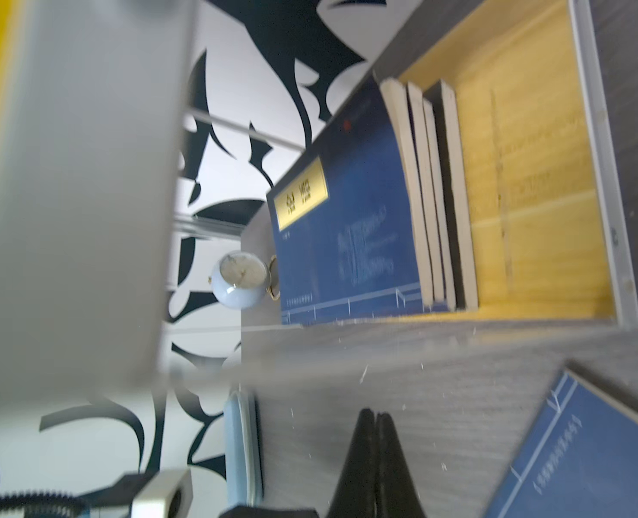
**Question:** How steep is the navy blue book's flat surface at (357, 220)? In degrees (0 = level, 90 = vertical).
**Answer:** 8°

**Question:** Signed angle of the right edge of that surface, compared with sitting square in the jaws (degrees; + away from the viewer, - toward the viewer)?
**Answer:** -47

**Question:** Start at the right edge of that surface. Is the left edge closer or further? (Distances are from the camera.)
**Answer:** Further

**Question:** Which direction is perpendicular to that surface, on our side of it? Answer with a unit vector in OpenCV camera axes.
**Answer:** x=-0.85, y=0.04, z=-0.52

